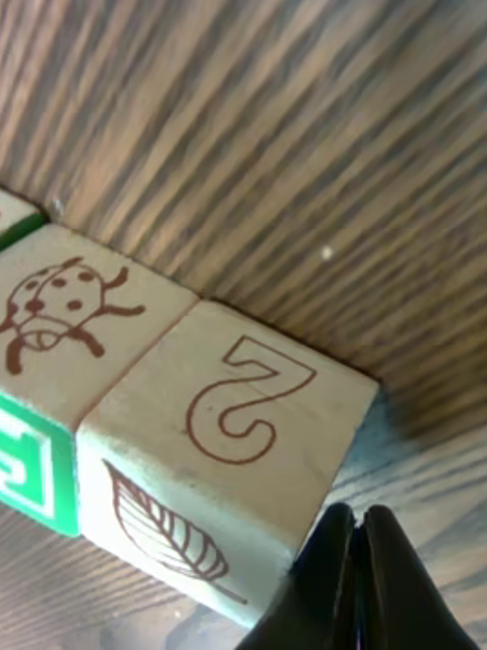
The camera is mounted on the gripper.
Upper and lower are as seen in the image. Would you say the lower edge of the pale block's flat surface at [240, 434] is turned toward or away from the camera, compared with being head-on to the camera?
toward
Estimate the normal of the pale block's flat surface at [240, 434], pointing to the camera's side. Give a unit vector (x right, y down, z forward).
[0.10, -0.67, -0.74]
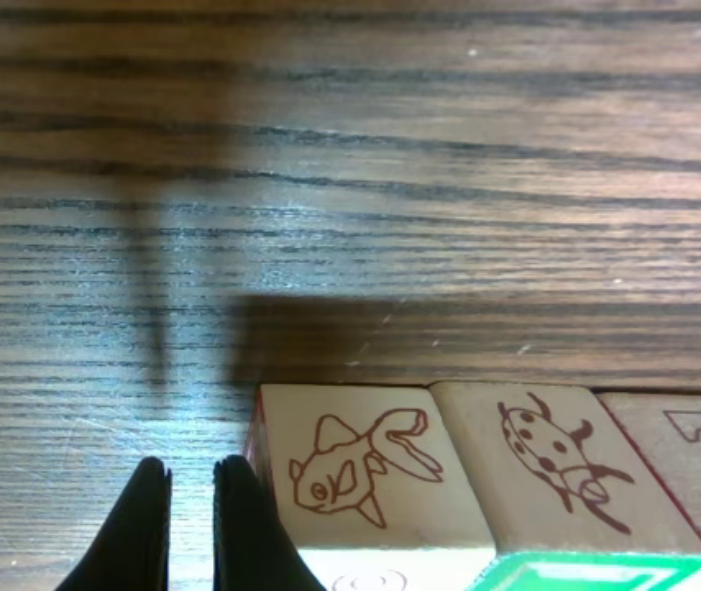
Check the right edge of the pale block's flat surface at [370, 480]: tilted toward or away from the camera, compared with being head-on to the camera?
away
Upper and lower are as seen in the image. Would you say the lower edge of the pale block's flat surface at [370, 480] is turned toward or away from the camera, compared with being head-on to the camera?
toward
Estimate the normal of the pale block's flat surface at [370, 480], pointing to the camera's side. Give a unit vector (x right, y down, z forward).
[0.23, -0.76, -0.61]
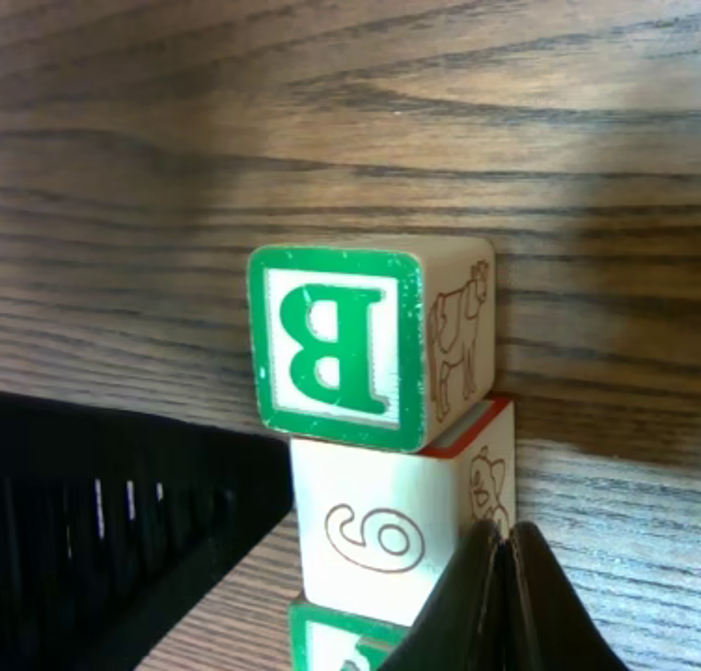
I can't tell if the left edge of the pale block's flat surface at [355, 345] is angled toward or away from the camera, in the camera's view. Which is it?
away
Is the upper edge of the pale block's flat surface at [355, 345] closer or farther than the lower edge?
closer
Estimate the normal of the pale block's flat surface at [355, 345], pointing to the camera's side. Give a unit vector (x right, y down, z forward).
[-0.53, 0.21, -0.82]
